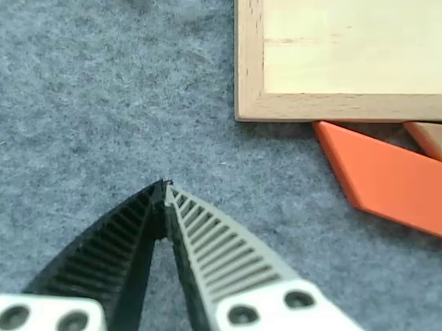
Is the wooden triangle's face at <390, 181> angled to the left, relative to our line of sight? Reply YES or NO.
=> NO
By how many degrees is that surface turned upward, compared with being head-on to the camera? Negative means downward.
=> -3
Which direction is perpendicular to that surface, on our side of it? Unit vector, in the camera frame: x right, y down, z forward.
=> x=0.07, y=0.02, z=-1.00
